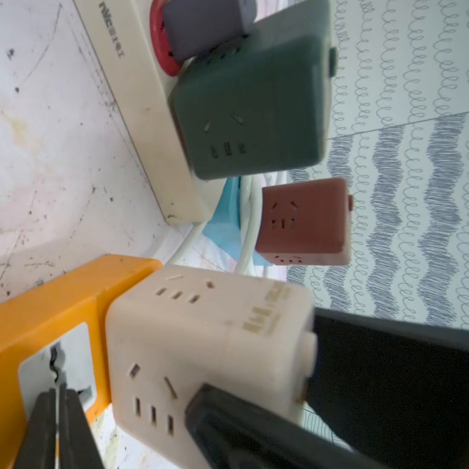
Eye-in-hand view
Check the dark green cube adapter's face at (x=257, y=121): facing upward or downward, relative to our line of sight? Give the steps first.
Normal (right, down, forward): [-0.19, 0.70, -0.69]
Result: Down.

